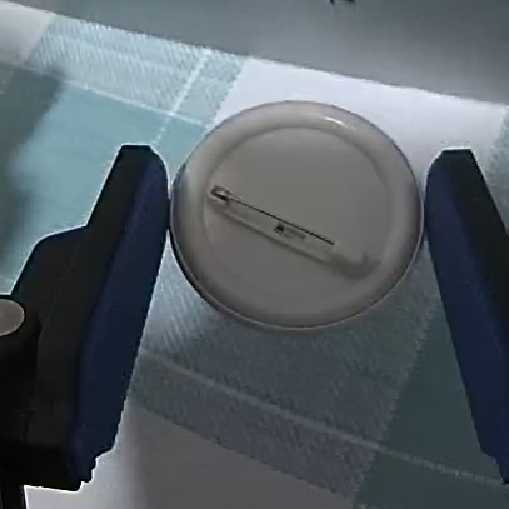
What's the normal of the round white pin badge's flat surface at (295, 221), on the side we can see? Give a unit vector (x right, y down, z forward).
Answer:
[-0.06, -0.20, -0.98]
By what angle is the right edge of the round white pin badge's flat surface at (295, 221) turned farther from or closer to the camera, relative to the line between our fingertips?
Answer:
1 deg closer to the camera
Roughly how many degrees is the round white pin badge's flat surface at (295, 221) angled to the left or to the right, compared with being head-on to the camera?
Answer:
1 deg to the left
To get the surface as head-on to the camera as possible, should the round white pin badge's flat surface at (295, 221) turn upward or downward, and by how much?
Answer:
turn it 14 deg downward
